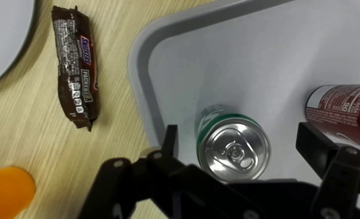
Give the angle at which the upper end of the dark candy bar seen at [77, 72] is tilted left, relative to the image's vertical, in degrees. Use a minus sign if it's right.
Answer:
6
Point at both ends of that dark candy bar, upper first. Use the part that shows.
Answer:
[70, 5] and [83, 132]
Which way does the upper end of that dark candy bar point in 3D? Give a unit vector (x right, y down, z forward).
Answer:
x=-0.07, y=-1.00, z=-0.06
